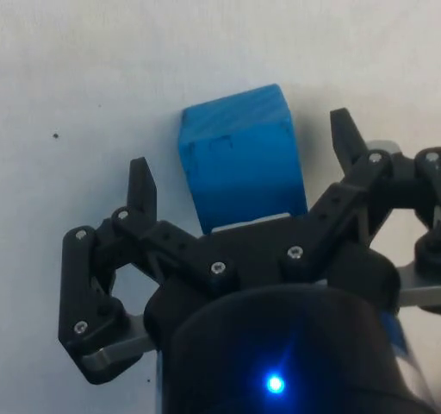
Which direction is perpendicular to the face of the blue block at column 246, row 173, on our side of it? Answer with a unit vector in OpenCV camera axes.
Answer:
(-0.03, 0.46, -0.89)
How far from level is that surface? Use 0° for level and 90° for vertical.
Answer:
3°
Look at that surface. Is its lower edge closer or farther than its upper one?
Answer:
Farther
